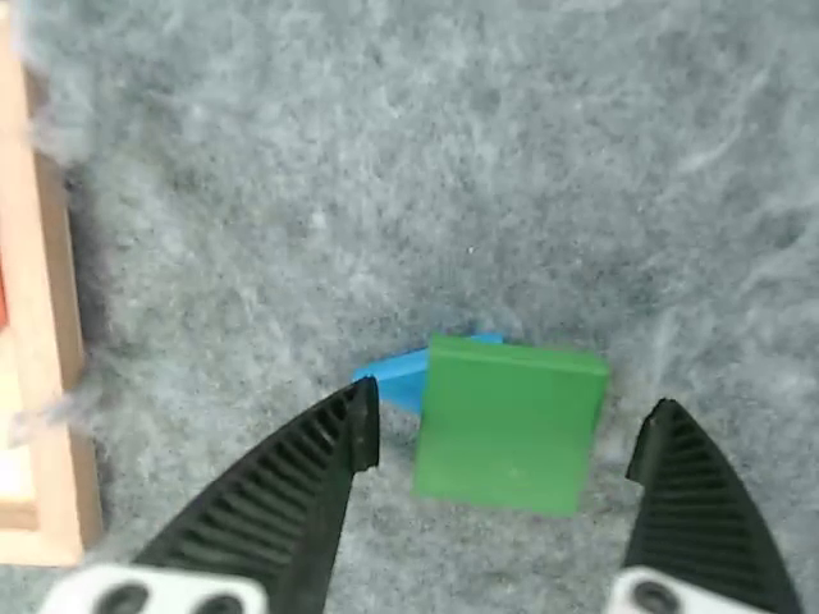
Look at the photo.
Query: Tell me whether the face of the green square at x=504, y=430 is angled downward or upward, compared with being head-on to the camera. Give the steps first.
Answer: Normal (right, down, forward): x=-0.07, y=0.27, z=-0.96
Result: Down
